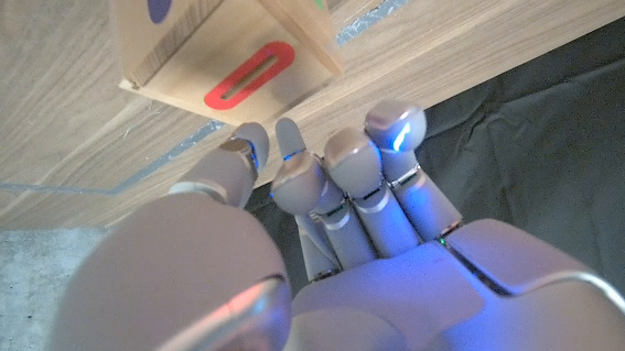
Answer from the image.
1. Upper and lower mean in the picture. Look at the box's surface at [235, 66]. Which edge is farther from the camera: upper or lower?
The lower edge.
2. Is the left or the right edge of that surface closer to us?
The left edge.
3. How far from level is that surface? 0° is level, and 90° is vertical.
1 deg.
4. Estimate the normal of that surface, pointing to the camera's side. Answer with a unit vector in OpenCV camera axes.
x=0.25, y=0.93, z=-0.28
